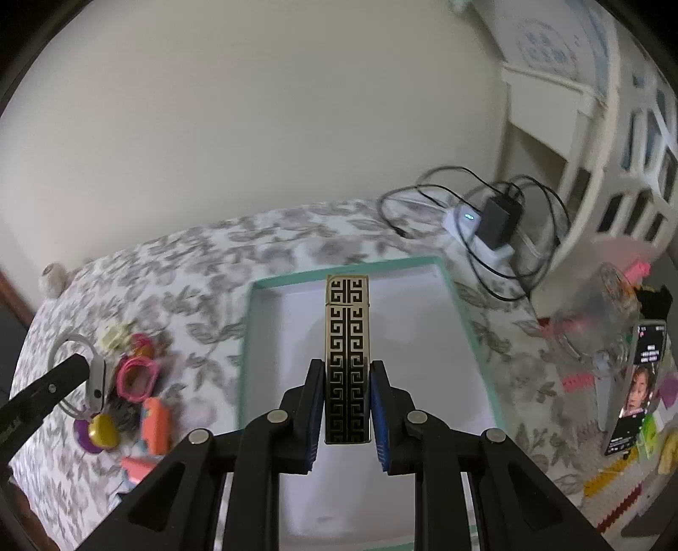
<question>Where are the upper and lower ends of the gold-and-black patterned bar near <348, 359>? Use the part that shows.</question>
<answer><350, 275> and <345, 443></answer>
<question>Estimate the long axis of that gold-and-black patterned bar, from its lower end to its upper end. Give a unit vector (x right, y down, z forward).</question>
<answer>[0.03, -0.93, 0.36]</answer>
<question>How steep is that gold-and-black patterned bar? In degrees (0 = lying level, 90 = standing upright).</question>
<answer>21°.</answer>
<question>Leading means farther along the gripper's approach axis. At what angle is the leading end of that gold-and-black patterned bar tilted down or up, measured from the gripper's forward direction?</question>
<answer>59° up.</answer>
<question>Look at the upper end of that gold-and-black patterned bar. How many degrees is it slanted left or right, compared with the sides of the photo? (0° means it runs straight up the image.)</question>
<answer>1° right.</answer>
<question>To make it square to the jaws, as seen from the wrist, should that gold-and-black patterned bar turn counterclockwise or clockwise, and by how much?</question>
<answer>Turn it 2° counterclockwise.</answer>
